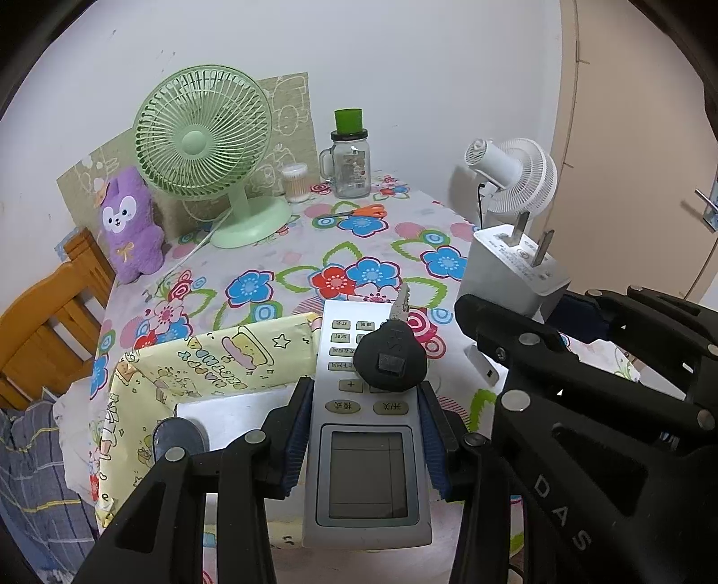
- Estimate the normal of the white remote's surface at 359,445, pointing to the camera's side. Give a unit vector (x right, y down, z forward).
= x=0.03, y=-0.75, z=-0.67
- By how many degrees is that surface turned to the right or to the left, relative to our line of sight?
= 2 degrees to the right
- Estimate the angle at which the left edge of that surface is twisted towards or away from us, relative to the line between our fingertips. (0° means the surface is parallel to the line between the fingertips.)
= 1 degree towards us
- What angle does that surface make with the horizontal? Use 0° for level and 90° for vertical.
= 6 degrees
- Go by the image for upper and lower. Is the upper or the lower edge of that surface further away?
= The upper edge
